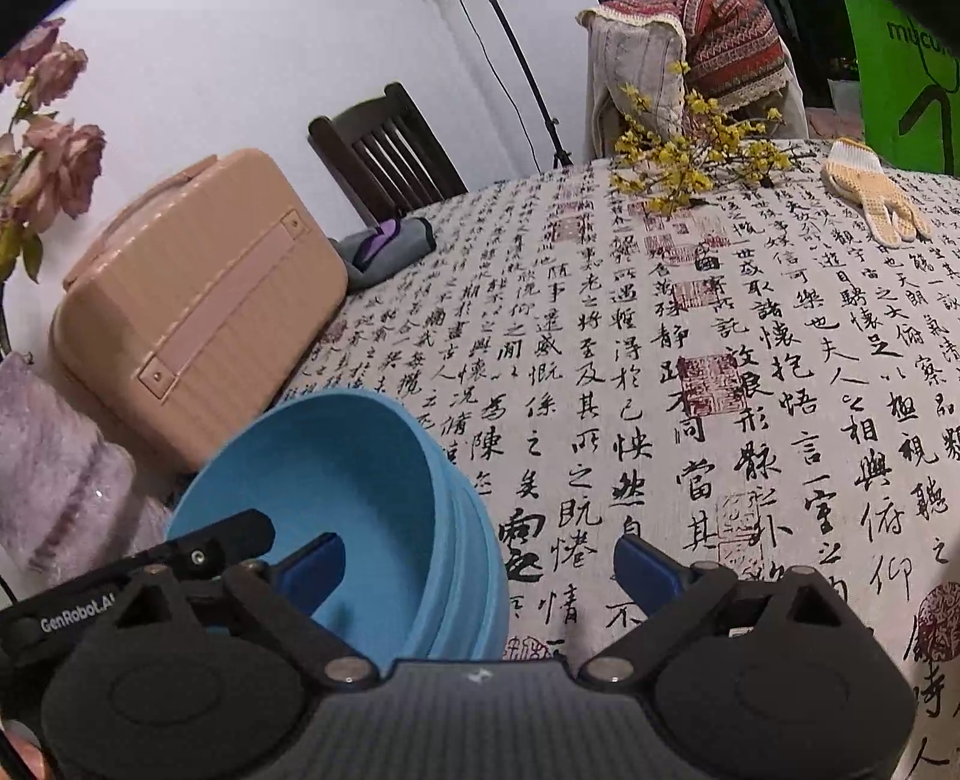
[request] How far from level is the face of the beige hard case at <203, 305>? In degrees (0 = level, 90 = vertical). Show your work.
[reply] Normal (right, down, forward): (0.87, -0.06, -0.48)
Up: (-0.38, -0.67, -0.63)
Result: 89°.
